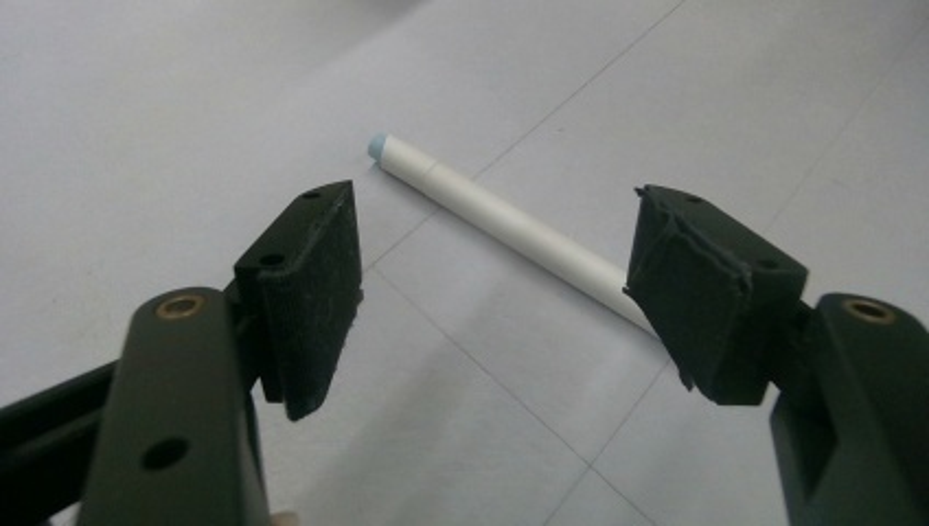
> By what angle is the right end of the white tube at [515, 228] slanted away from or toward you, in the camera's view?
toward me by 16 deg
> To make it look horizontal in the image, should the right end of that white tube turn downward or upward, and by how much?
turn it upward by 32 deg
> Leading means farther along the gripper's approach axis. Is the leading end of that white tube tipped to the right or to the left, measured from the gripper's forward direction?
to the left
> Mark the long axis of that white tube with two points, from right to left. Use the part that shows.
[662, 319] and [373, 140]
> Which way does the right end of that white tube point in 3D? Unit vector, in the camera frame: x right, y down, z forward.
x=0.79, y=0.53, z=-0.29
